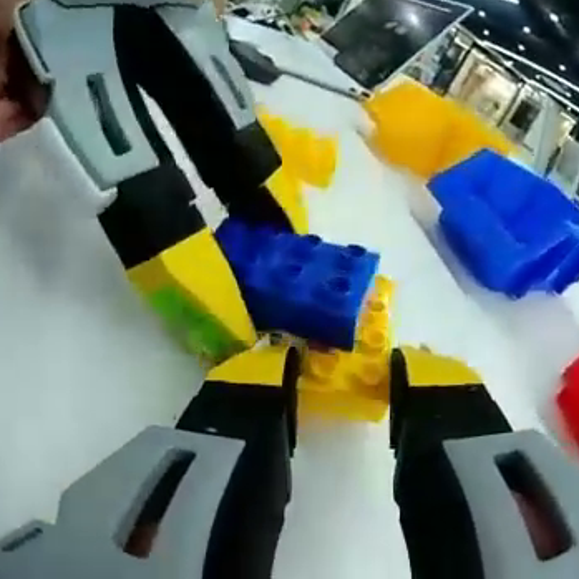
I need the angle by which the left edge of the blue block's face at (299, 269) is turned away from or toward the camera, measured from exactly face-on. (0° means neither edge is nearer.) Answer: 6° away from the camera.
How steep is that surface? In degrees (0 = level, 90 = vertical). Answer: 27°.
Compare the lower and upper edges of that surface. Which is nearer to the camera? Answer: The lower edge.
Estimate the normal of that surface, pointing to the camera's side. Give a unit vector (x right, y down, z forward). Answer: [-0.10, -0.63, -0.77]
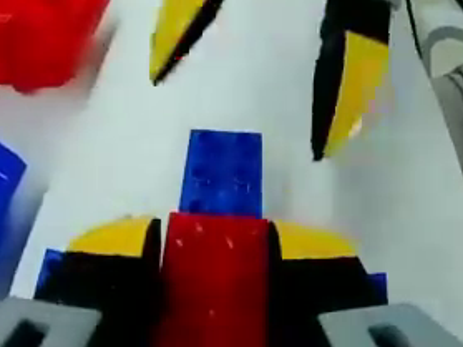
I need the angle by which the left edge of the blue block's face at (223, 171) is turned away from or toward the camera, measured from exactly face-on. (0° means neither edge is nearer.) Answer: 3° toward the camera.
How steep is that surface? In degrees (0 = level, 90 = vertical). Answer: 4°.
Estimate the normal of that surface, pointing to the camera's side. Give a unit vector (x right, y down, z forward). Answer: [0.07, -0.54, -0.84]
